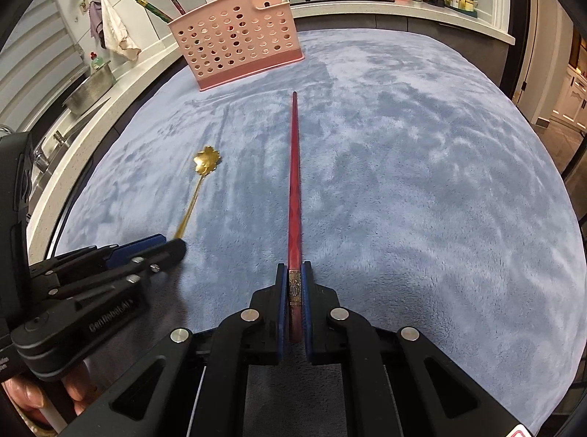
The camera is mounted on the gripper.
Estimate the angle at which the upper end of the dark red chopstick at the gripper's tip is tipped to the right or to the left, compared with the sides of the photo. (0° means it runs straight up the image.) 0°
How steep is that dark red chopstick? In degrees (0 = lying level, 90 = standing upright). 2°
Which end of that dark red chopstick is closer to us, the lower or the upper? lower
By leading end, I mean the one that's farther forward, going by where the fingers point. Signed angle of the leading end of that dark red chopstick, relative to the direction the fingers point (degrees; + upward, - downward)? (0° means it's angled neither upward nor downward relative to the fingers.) 42
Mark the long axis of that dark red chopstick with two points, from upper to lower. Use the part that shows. (294, 91) and (295, 342)
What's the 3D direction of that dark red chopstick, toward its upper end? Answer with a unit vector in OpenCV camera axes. (0.00, -0.84, 0.54)
